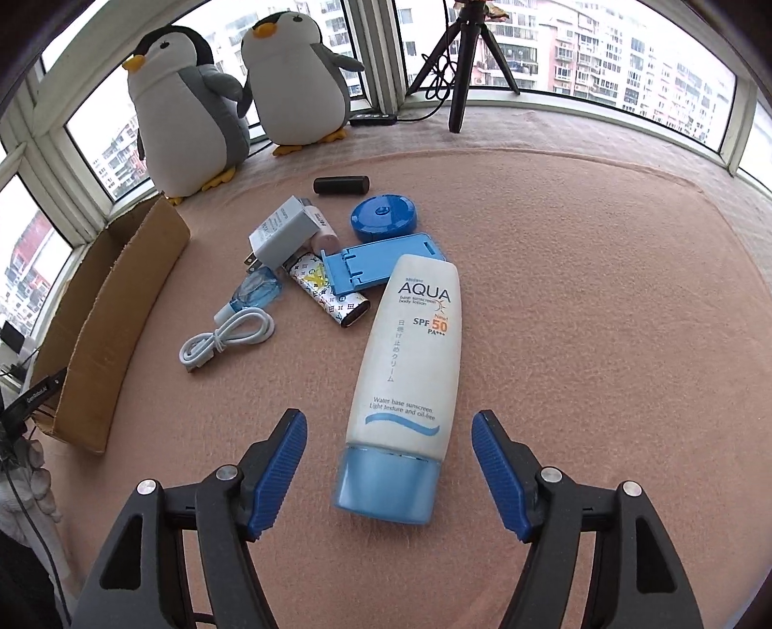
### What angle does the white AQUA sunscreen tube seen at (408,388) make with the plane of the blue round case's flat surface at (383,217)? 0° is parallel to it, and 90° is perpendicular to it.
6 degrees

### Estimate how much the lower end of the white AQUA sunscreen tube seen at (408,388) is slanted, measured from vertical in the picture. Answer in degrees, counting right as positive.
-10

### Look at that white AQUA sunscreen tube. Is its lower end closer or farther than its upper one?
closer

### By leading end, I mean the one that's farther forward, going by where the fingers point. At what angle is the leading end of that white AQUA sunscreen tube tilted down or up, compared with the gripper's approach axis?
46 degrees up

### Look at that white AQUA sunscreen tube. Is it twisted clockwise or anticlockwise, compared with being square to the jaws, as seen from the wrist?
clockwise

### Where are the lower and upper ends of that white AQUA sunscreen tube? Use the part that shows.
(383,520) and (428,255)

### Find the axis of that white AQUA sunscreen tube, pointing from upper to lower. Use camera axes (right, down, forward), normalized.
(-0.19, 0.82, -0.54)

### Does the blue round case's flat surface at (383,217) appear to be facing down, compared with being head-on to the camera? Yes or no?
no

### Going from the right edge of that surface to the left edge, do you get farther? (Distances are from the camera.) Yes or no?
yes

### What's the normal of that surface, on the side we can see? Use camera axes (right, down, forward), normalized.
(-0.17, -0.48, -0.86)

